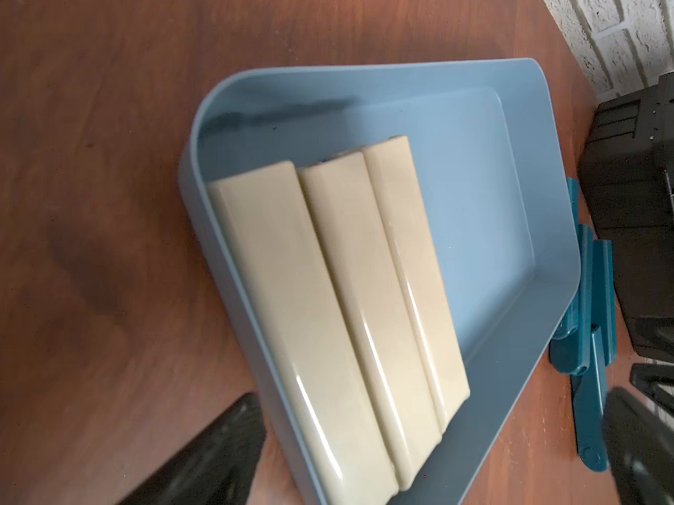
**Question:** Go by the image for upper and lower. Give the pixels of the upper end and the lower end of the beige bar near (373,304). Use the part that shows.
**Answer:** (328,159) and (428,476)

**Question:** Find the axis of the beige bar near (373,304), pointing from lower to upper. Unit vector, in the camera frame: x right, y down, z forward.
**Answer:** [-0.32, -0.91, -0.27]

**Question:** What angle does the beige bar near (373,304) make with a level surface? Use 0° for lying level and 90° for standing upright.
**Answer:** 2°

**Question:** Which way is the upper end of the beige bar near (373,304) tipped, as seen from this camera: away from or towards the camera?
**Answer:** Towards

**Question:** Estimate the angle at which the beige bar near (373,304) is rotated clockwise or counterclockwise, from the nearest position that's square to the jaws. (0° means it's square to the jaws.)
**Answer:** Counterclockwise by 15°

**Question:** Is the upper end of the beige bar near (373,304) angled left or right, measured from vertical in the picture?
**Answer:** Left

